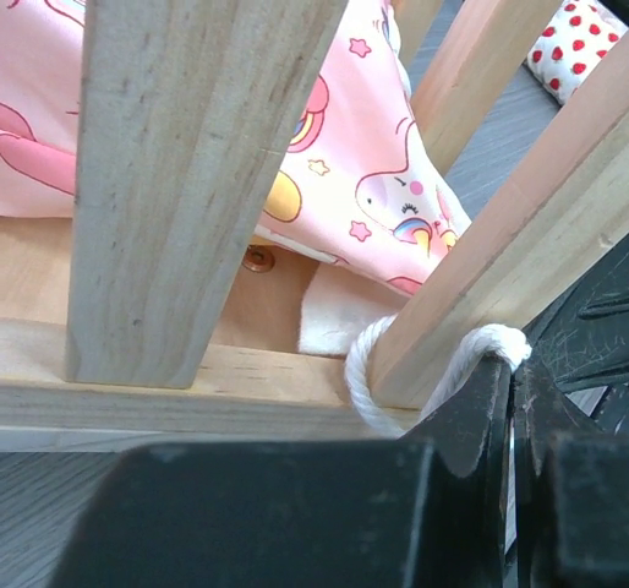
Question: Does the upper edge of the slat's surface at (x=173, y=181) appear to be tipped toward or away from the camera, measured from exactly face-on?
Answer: toward the camera

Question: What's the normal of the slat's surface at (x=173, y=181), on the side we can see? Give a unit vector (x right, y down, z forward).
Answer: [-0.05, 0.80, -0.60]

